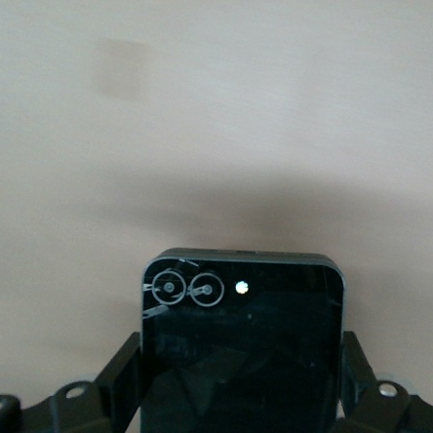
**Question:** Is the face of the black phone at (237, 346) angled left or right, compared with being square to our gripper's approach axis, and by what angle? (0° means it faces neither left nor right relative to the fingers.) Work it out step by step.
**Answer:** Normal (right, down, forward): [-0.10, 0.07, -0.99]
Fingers: [0.13, -0.12, 0.98]
Result: right by 2 deg

